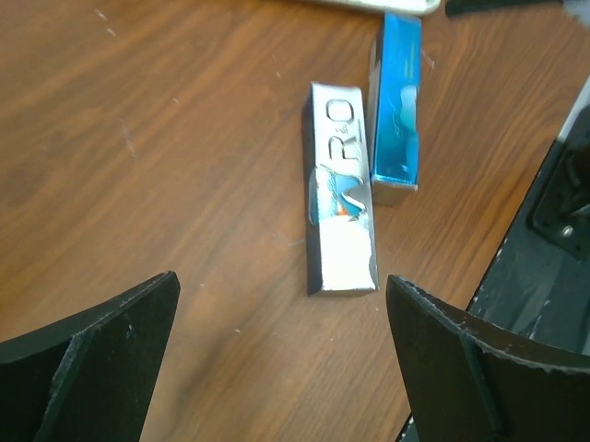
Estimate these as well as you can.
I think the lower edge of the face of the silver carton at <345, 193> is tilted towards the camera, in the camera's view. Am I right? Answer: Yes.
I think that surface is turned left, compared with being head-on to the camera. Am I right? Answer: No.
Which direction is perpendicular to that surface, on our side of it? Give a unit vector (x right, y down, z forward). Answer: x=0.16, y=-0.30, z=-0.94
